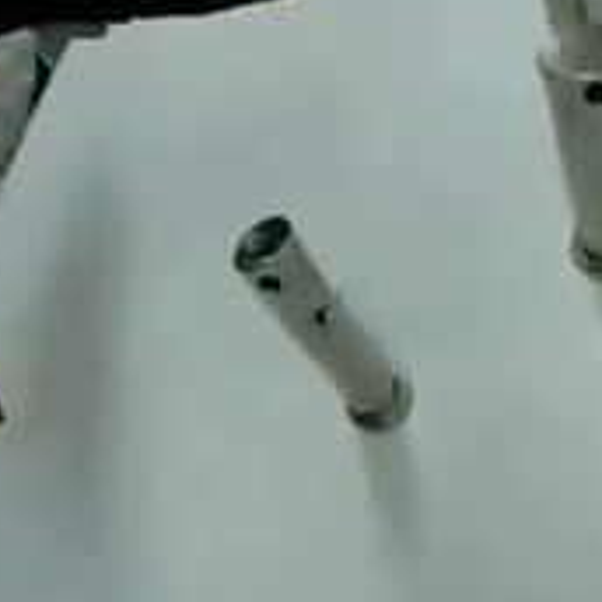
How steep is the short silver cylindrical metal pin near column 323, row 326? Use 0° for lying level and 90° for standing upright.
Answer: 88°
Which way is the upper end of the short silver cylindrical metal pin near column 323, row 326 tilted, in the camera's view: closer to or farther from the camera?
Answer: Closer
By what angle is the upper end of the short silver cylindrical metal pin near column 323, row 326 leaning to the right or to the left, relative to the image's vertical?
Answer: 39° left
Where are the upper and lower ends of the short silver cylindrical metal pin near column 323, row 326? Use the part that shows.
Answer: column 249, row 229 and column 402, row 420
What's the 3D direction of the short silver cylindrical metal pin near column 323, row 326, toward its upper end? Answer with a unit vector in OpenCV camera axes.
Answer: (-0.47, -0.55, -0.69)
